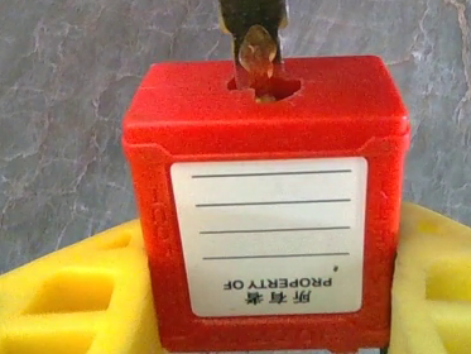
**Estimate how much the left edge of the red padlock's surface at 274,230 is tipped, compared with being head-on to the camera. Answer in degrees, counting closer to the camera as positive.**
-1

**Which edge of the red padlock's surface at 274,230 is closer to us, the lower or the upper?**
upper

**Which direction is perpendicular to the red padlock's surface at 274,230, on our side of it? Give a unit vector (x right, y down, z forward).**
x=-0.09, y=0.54, z=-0.84

